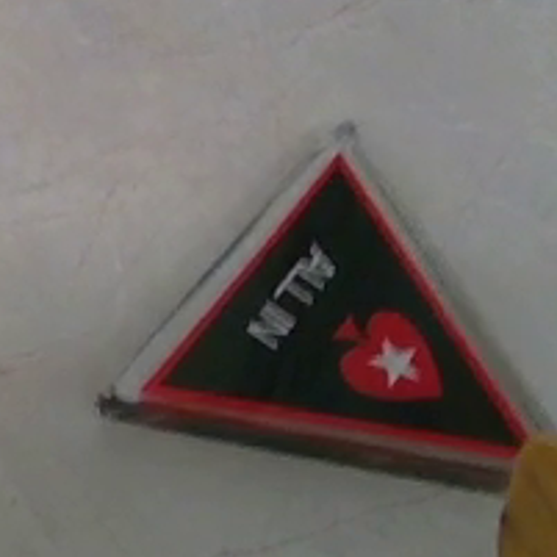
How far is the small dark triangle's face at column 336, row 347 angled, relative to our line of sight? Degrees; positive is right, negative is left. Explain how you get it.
Normal (right, down, forward): x=0.17, y=-0.46, z=-0.87
Result: 14

